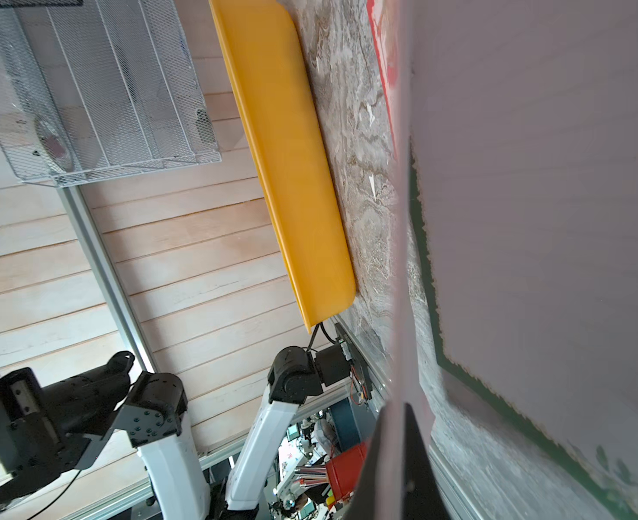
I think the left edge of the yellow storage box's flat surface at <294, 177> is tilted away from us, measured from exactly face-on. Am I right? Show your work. Normal (right, down, forward): [0.42, 0.12, -0.90]
Result: No
